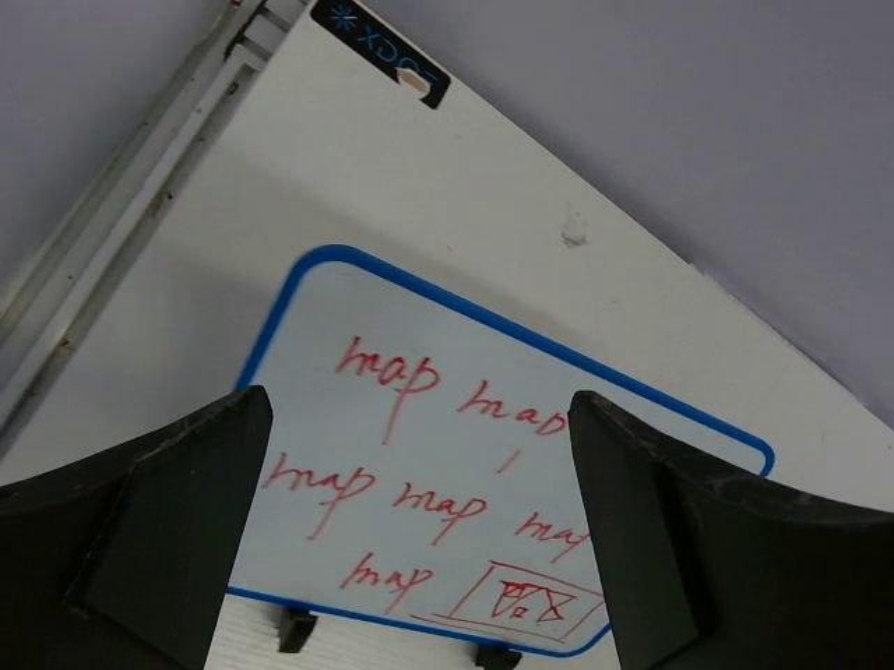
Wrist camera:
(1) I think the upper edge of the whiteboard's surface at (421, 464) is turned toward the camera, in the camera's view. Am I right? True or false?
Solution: true
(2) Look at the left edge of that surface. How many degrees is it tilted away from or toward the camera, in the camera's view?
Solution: 11 degrees toward
